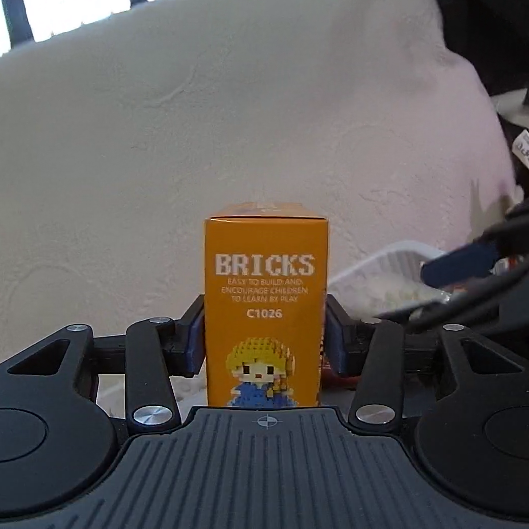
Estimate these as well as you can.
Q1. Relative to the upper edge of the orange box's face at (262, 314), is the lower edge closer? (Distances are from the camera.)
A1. No.

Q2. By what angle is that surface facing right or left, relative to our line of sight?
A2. Left by 1 degree.

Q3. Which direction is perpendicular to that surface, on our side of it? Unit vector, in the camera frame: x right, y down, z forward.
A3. [-0.02, 0.15, -0.99]

